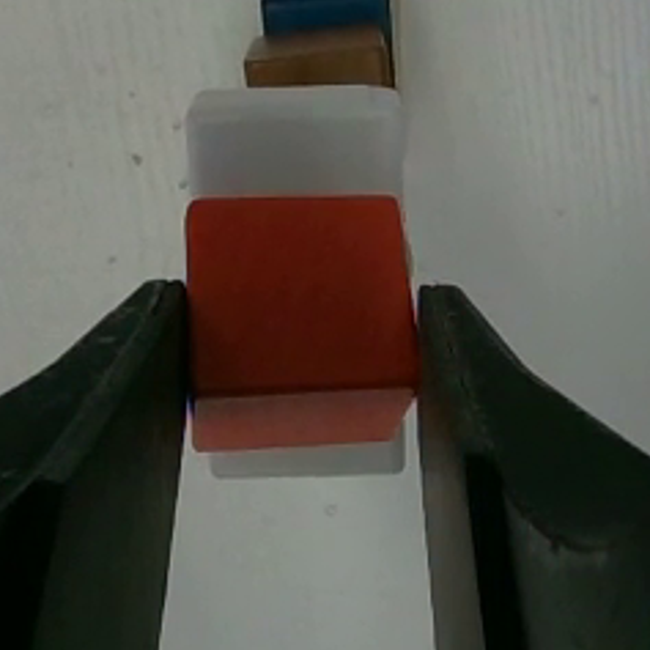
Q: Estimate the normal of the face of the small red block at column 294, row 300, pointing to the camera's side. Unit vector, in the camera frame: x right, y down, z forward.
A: [0.05, -0.24, -0.97]
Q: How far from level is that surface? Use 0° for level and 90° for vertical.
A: 39 degrees
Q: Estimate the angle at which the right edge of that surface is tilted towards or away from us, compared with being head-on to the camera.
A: away from us by 2 degrees
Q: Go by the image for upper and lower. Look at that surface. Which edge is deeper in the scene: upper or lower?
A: the upper edge
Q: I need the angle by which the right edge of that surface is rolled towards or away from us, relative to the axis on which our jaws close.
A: away from us by 3 degrees
